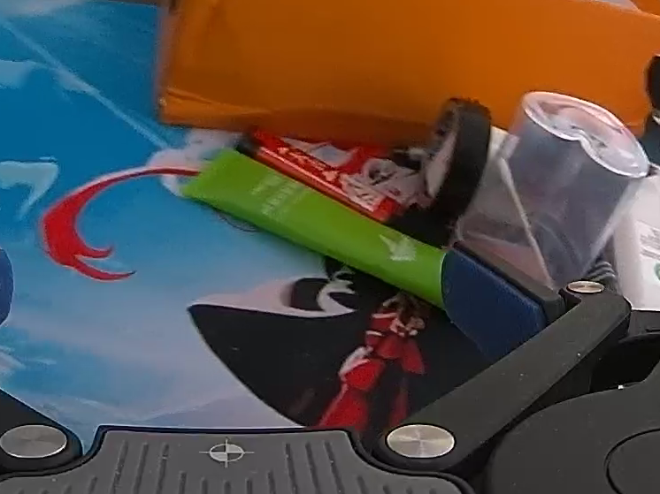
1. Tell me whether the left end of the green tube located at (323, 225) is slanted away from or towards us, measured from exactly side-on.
away
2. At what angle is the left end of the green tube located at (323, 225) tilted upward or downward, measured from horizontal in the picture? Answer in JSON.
{"direction": "up", "degrees": 25}
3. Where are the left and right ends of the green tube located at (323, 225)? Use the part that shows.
(195, 163) and (451, 285)
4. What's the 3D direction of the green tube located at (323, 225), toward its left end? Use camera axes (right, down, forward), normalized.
x=-0.88, y=-0.43, z=0.20
